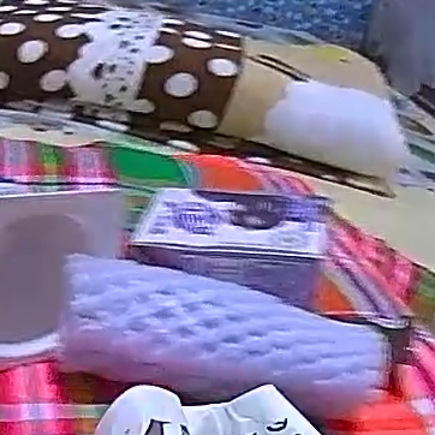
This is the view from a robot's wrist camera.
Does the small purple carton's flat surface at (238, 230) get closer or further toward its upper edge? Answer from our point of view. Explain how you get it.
Normal (right, down, forward): [-0.05, -0.86, -0.51]
Result: further
